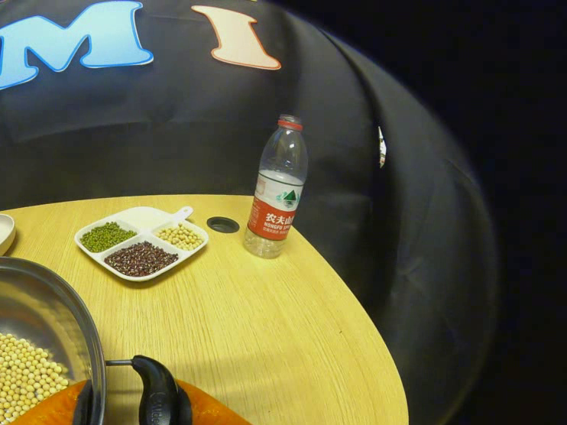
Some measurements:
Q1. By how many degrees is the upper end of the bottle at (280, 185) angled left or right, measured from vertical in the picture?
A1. 12 degrees right

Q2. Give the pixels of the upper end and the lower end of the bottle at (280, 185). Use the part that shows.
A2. (289, 115) and (260, 256)

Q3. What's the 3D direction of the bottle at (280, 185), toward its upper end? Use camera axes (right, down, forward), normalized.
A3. (0.28, -0.94, -0.18)

